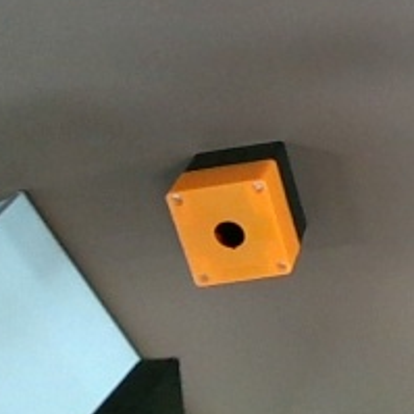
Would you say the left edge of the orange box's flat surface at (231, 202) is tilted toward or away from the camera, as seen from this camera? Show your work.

Normal (right, down, forward): (-0.28, 0.48, -0.83)
Result: Away

